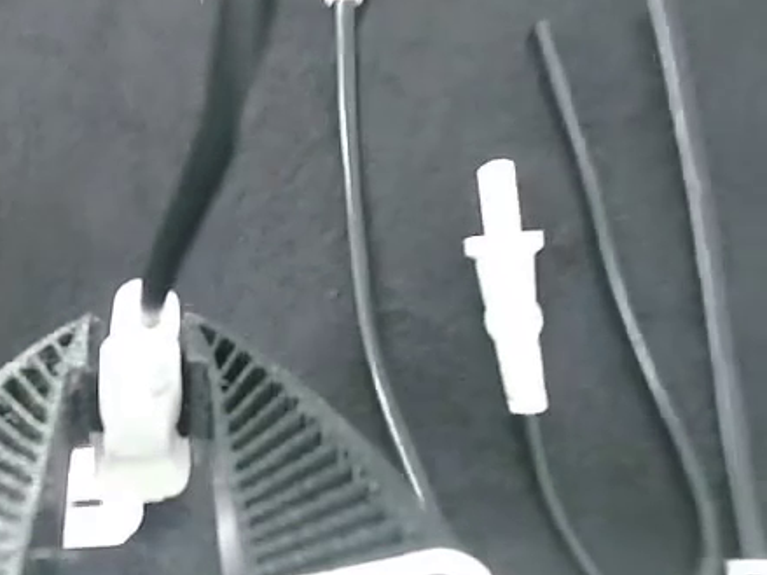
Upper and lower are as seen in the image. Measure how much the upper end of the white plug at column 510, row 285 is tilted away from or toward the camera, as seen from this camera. 6° away.
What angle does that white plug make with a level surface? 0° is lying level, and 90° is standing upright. 3°.
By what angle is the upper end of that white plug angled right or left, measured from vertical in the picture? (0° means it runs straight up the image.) 8° left.
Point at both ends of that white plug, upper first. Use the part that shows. column 493, row 160 and column 529, row 415
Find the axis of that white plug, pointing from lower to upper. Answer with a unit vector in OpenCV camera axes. (-0.10, -0.99, 0.12)
